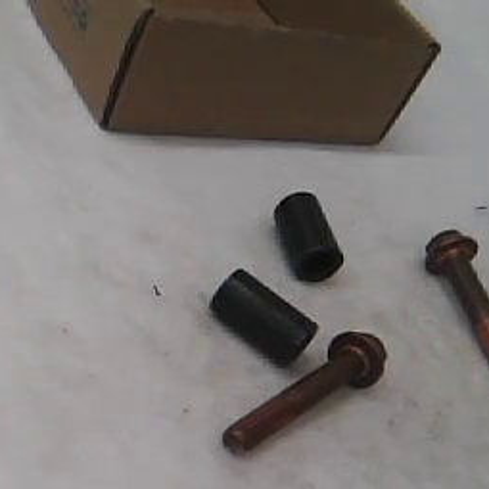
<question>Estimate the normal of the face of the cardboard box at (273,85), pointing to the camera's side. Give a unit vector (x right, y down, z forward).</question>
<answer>[0.44, 0.68, -0.58]</answer>
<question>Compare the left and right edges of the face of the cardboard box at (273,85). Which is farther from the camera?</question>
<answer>Right</answer>
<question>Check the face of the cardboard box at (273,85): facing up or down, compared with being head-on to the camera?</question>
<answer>Down</answer>
